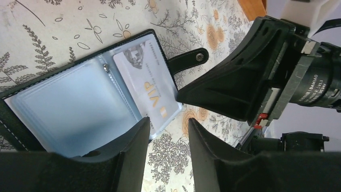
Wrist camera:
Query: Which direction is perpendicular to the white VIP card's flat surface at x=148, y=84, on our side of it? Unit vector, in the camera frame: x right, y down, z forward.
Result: [0.73, -0.08, -0.67]
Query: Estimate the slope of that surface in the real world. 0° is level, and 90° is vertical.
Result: 3 degrees
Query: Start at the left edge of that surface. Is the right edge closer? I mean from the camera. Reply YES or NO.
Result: NO
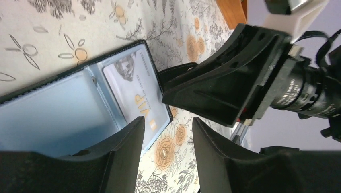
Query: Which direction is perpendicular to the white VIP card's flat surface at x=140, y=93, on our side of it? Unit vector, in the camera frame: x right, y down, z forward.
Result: [0.82, -0.03, -0.57]
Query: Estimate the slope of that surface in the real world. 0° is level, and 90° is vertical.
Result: 1 degree
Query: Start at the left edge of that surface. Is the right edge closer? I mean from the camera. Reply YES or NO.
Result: NO
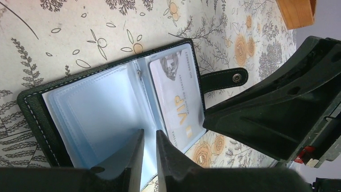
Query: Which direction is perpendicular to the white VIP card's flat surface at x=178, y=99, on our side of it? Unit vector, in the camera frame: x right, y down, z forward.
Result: [0.76, 0.02, -0.65]
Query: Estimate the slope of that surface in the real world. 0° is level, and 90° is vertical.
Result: 1 degree
